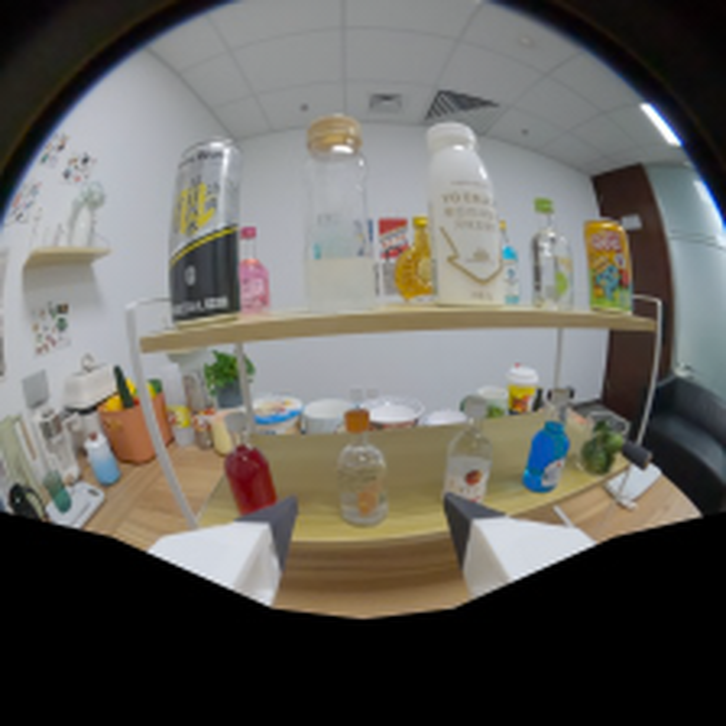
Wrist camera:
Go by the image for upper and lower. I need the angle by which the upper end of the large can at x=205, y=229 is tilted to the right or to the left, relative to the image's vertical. 4° to the right.
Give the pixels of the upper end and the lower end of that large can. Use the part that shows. x=217, y=141 and x=206, y=322
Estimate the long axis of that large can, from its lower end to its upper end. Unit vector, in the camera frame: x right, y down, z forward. [-0.02, -0.97, -0.23]
